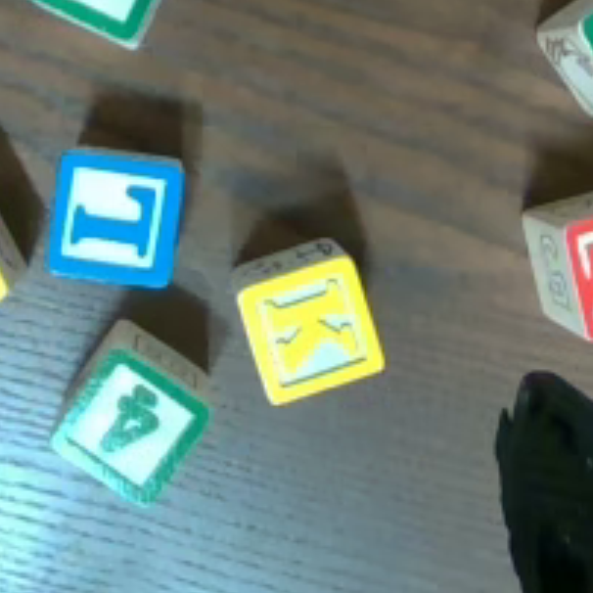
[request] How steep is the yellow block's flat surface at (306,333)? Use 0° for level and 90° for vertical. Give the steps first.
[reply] Normal (right, down, forward): (0.11, 0.21, -0.97)
Up: (0.12, 0.20, -0.97)
Result: 1 degree
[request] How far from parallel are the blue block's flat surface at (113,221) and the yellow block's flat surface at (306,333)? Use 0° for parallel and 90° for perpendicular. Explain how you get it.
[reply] Normal (right, down, forward): (0.12, 0.19, -0.98)
Other normal: (0.11, 0.21, -0.97)
Result: 2 degrees
